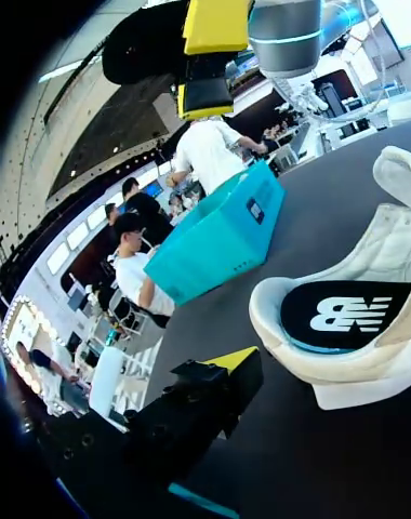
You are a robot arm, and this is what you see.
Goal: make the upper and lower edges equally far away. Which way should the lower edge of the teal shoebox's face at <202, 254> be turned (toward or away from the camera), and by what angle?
turn it 40° toward the camera
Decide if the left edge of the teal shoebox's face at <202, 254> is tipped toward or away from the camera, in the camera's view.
away
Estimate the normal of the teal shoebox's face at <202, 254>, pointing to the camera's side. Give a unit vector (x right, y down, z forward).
x=-0.34, y=0.62, z=-0.71
